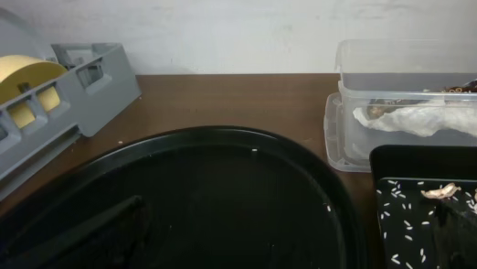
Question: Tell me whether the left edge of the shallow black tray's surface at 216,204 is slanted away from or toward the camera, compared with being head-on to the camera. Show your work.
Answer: Normal (right, down, forward): (-0.15, -0.81, -0.56)
Result: away

